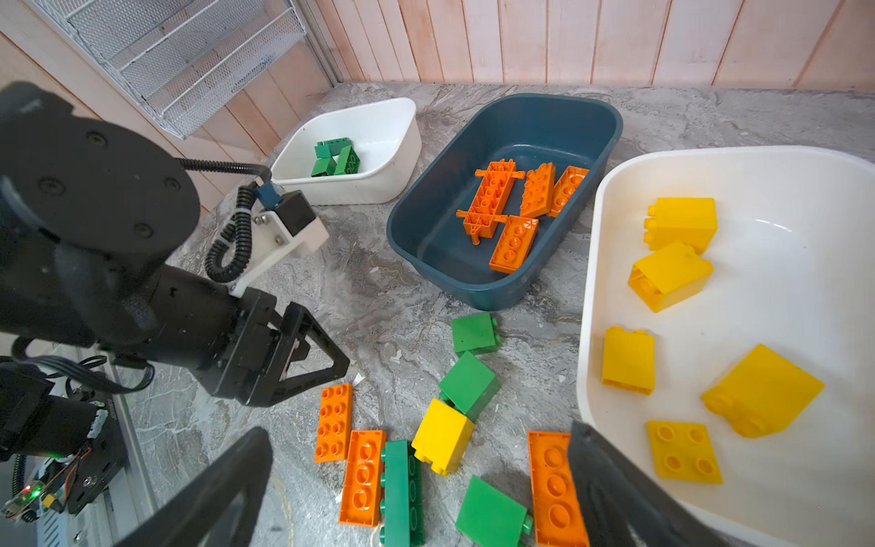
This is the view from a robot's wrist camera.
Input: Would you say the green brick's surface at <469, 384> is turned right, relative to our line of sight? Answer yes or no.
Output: No.
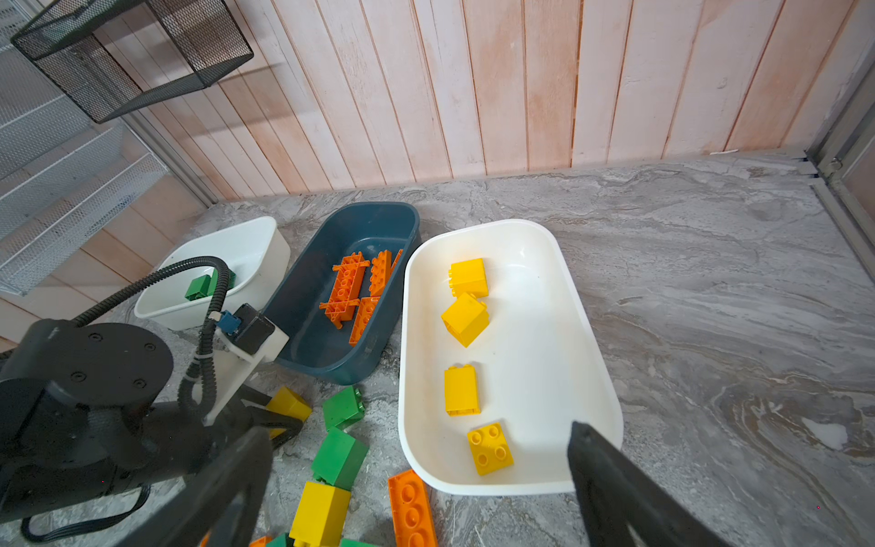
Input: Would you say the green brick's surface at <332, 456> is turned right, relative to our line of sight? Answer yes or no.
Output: No.
